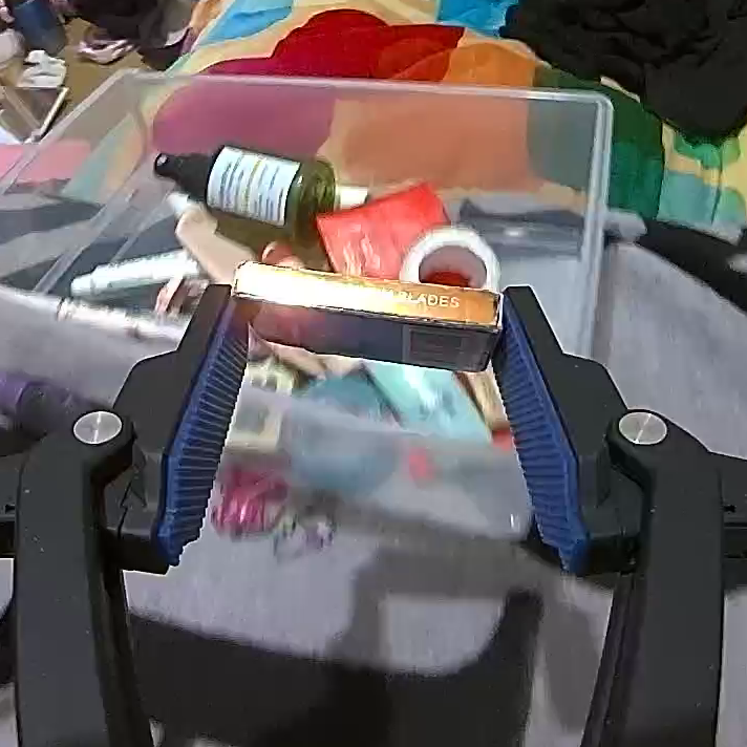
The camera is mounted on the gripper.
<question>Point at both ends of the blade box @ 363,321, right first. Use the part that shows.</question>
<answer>499,336 and 228,302</answer>
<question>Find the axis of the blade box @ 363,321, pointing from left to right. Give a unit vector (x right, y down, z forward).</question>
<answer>[0.99, 0.13, -0.09]</answer>
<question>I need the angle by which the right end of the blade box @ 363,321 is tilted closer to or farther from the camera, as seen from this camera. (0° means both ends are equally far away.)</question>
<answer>closer to the camera by 7 deg</answer>
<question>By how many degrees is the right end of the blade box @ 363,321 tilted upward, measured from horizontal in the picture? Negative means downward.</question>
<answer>-7</answer>
